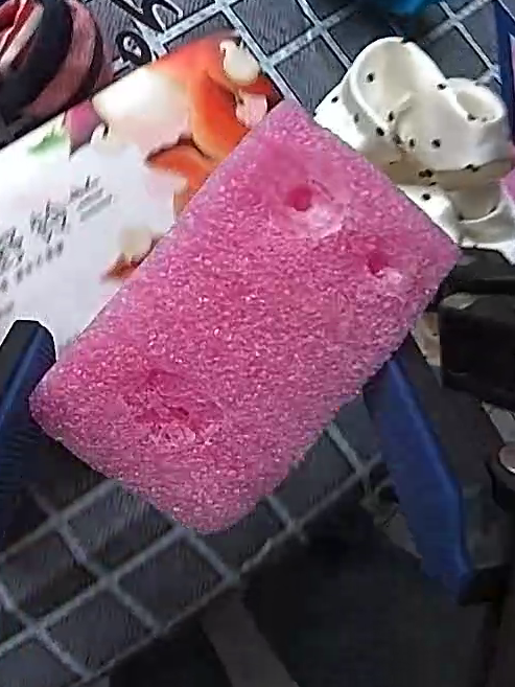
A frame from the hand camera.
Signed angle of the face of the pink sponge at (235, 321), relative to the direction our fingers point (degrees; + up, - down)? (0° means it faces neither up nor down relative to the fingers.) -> 19
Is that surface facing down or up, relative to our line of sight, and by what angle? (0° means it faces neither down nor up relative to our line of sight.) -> 10° down
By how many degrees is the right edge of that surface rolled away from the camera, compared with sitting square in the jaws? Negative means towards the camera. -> 2
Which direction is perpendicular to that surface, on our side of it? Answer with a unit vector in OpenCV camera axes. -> (0.12, 0.20, -0.97)
